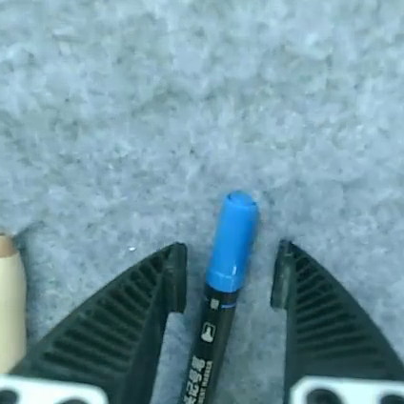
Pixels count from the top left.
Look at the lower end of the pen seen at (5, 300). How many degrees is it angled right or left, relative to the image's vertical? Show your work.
Ends: lower (7, 372); upper (4, 232)
Result: Right by 1°.
